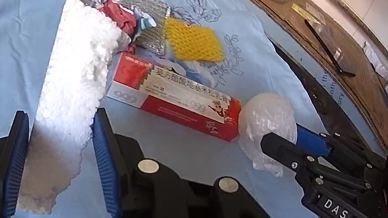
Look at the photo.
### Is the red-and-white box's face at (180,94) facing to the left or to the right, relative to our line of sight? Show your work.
Normal (right, down, forward): (0.50, -0.51, -0.69)
Result: To the right

